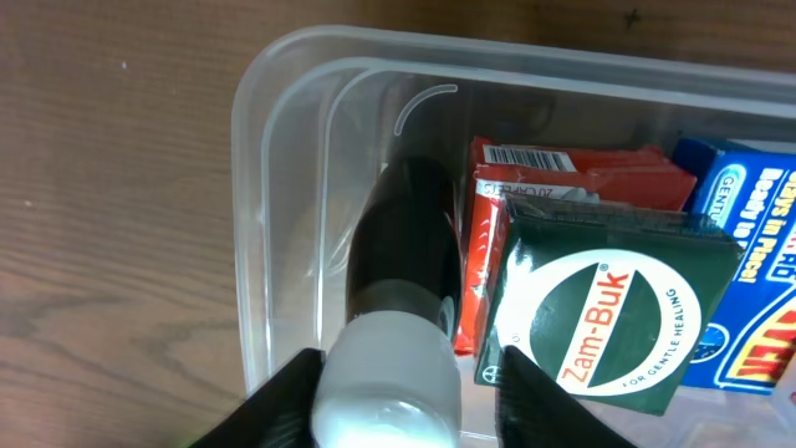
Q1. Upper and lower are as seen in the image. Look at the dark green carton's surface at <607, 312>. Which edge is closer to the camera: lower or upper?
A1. The upper edge.

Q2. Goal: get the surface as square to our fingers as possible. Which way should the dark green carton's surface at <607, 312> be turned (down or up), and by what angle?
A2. Turn it 1° down.

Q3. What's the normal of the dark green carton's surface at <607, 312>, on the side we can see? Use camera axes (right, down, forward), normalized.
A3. [-0.17, 0.42, -0.89]

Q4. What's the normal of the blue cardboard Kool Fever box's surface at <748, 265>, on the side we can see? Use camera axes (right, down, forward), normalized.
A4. [-0.15, 0.47, -0.87]

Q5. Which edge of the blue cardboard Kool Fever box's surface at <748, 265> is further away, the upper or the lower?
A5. The lower edge.

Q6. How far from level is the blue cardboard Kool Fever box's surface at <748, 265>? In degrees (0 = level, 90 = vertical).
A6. 4°.

